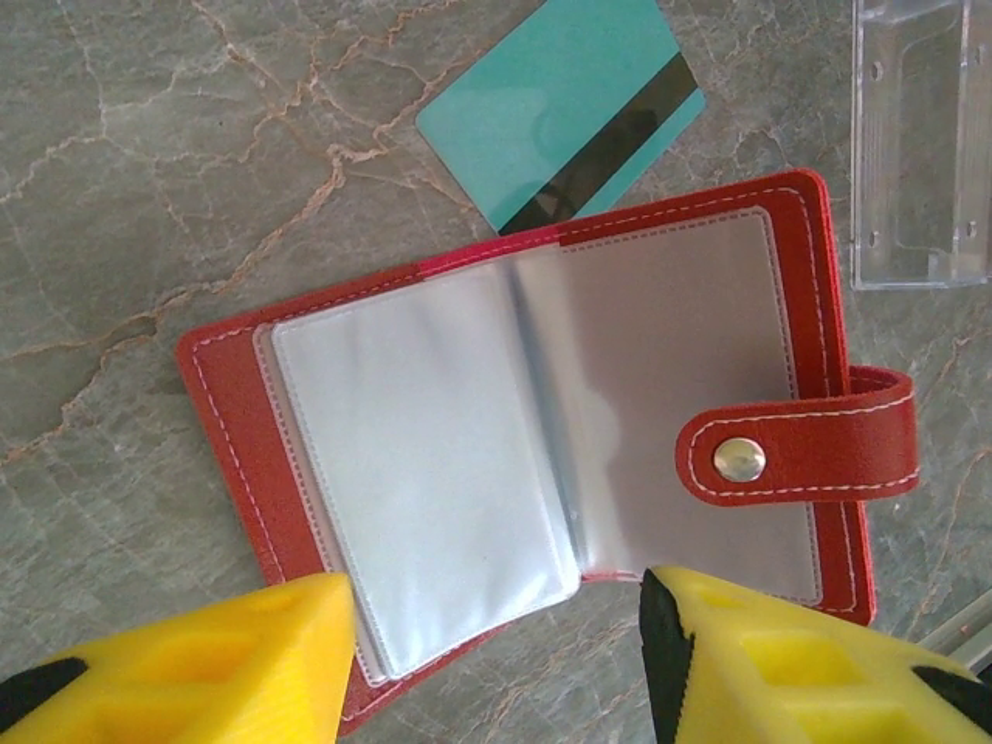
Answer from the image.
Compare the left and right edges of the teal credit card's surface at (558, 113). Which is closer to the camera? left
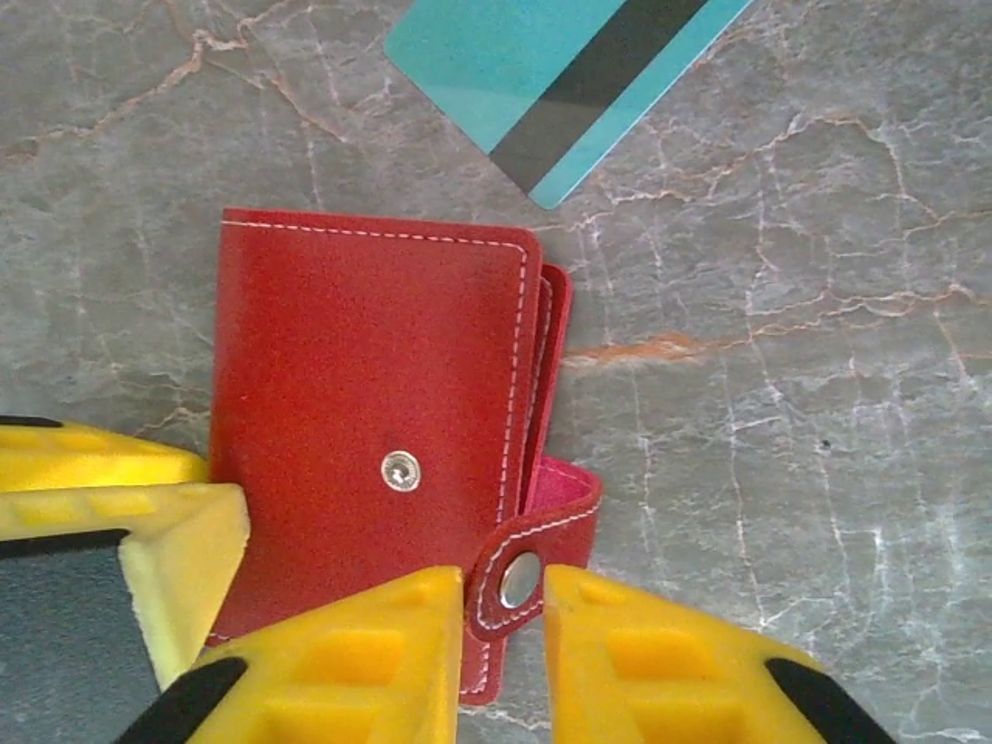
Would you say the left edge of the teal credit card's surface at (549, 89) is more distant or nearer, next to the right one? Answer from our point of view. more distant
